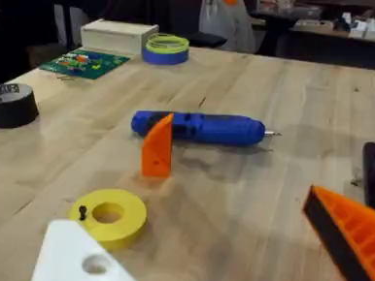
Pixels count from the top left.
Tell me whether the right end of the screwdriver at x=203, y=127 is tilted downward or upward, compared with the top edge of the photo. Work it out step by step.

Ends: right x=279, y=138; left x=132, y=116
Result: down

